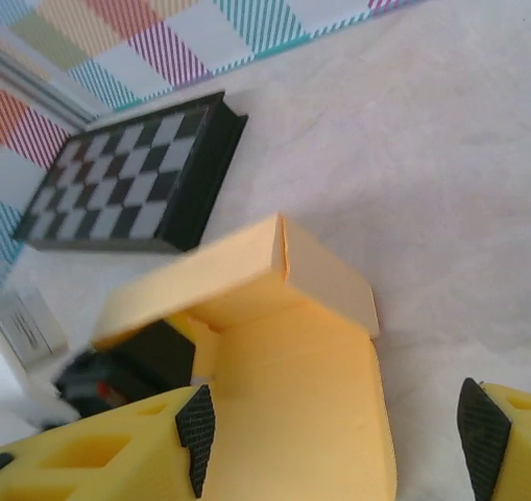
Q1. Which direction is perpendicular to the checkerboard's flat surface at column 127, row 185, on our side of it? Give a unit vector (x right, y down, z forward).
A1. x=-0.60, y=-0.42, z=-0.68

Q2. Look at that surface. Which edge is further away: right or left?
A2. the left edge

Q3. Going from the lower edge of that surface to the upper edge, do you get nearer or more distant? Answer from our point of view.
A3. more distant

